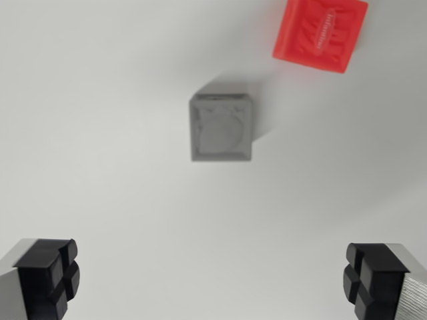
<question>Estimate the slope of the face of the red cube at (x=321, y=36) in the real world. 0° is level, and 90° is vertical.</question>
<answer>1°.</answer>
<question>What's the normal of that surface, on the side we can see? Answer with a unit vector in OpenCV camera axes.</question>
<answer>x=-0.02, y=0.27, z=-0.96</answer>
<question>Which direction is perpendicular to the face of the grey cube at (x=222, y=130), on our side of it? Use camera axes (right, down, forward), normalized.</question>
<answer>x=0.00, y=0.25, z=-0.97</answer>
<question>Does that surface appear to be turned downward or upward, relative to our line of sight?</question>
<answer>Down.</answer>
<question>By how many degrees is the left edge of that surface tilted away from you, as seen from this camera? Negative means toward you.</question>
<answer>-2</answer>
